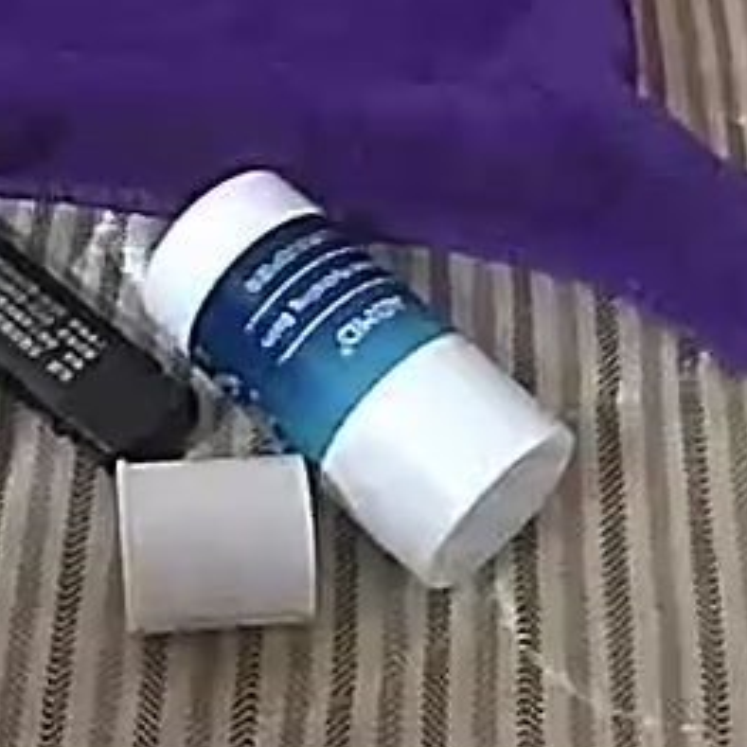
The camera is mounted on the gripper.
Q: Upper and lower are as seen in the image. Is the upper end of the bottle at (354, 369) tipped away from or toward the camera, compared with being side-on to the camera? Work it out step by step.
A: Ends: upper (196, 200); lower (513, 537)
Axis, lower to upper (right, down, forward): [-0.64, -0.68, 0.35]
Result: away
